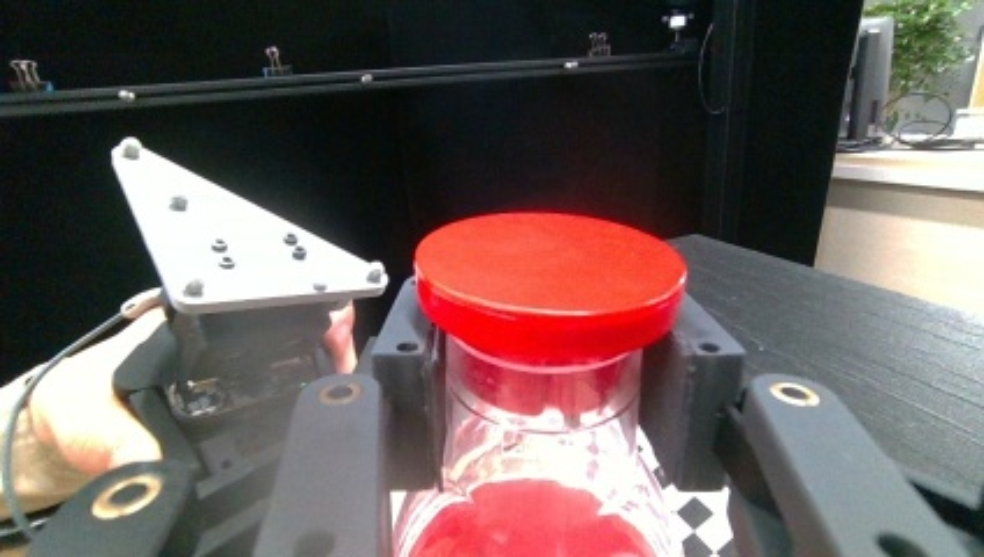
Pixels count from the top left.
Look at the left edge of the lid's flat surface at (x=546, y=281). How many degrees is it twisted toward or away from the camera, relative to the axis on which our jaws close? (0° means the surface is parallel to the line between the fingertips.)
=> Toward by 1 deg
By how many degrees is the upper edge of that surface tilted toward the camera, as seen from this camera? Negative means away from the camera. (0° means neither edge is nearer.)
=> -65
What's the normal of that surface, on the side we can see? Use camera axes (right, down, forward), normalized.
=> x=0.03, y=-0.91, z=-0.41
